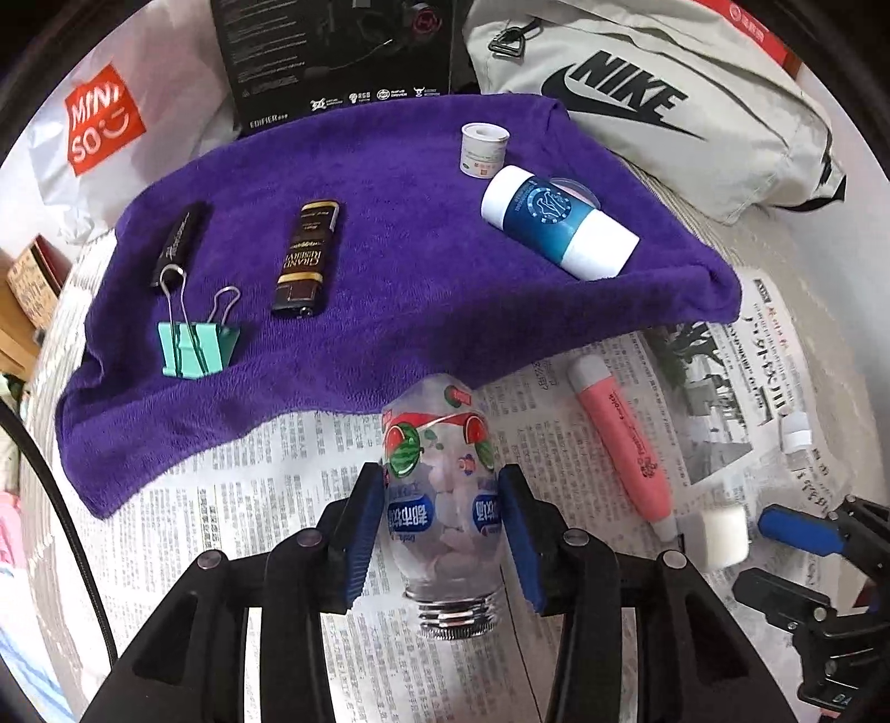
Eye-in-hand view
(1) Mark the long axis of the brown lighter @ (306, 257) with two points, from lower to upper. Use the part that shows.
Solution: (291, 318) and (325, 198)
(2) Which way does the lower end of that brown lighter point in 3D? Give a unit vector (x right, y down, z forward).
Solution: x=0.02, y=0.90, z=-0.44
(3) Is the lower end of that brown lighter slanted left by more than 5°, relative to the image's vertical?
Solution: yes
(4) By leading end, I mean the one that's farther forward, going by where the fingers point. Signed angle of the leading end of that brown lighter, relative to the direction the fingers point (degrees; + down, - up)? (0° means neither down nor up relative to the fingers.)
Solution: -53
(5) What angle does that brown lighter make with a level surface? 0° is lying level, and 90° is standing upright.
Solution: 1°
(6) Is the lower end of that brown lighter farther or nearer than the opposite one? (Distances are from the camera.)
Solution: nearer
